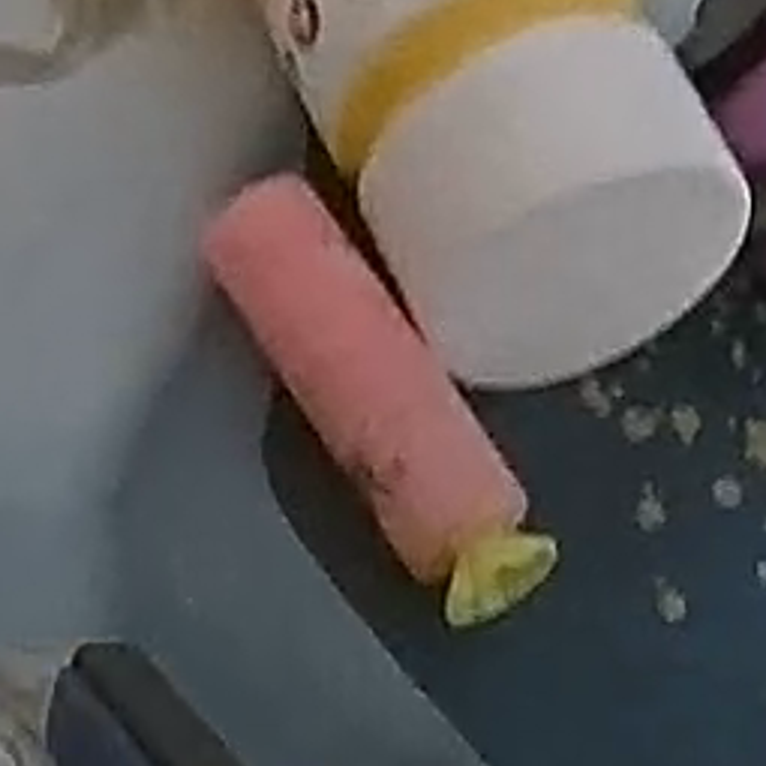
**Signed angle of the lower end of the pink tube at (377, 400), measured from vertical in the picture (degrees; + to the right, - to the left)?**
35

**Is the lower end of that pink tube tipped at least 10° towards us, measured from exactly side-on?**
yes

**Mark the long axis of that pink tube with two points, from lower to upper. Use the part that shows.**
(518, 603) and (233, 197)

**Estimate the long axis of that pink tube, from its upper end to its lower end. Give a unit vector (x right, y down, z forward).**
[0.55, 0.76, -0.35]

